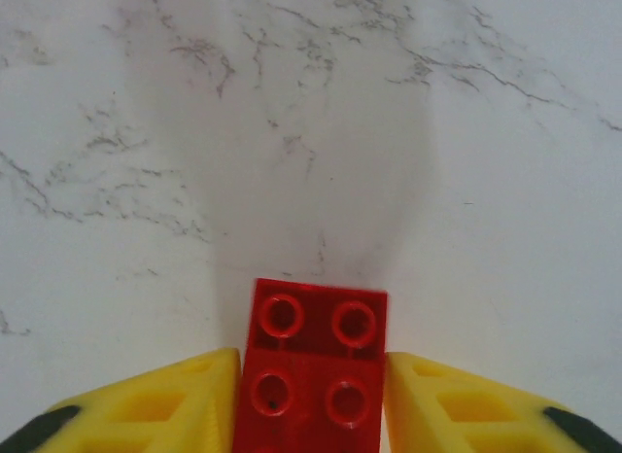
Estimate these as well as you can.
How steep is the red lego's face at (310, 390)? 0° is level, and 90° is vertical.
2 degrees
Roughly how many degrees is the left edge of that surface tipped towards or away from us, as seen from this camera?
4 degrees away
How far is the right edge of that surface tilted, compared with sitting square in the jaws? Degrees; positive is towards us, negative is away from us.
3
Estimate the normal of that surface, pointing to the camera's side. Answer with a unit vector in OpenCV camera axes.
x=-0.06, y=-0.18, z=-0.98
